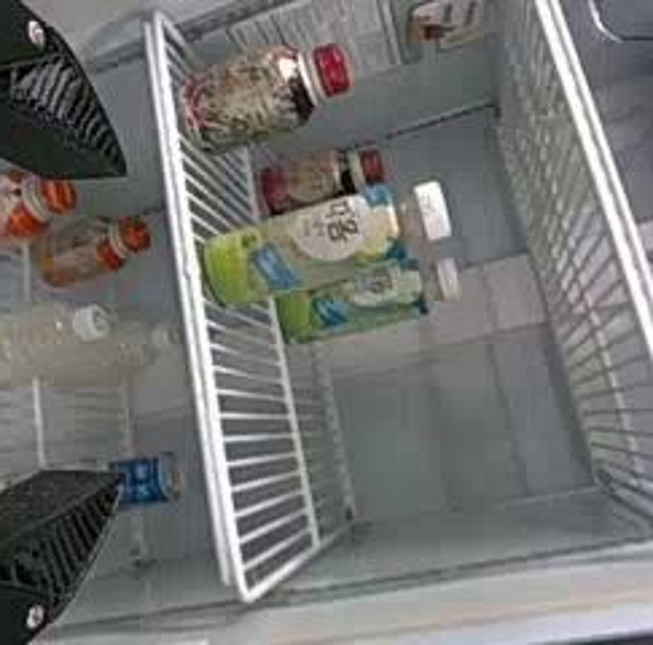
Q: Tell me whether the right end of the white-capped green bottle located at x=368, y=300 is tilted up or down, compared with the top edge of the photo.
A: Up.
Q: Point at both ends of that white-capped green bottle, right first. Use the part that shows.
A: x=458, y=276 and x=281, y=324
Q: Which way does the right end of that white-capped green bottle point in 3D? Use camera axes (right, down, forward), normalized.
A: (0.95, -0.26, -0.19)
